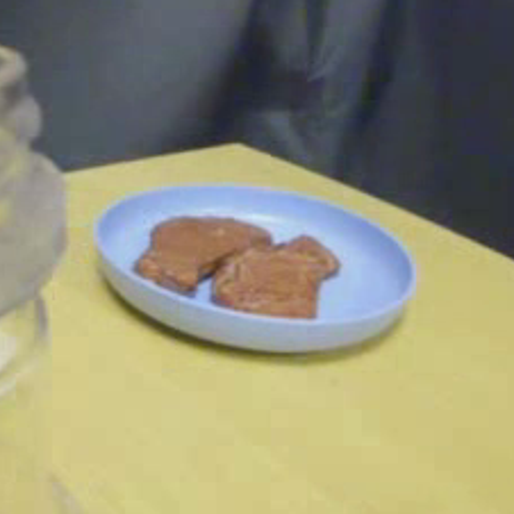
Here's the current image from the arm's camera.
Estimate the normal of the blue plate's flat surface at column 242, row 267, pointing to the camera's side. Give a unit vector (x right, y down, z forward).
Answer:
[0.21, -0.89, -0.40]
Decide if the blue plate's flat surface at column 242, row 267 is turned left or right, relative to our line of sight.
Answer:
Right.
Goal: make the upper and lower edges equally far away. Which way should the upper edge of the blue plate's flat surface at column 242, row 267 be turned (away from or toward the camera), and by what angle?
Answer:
Turn it toward the camera by 65 degrees.
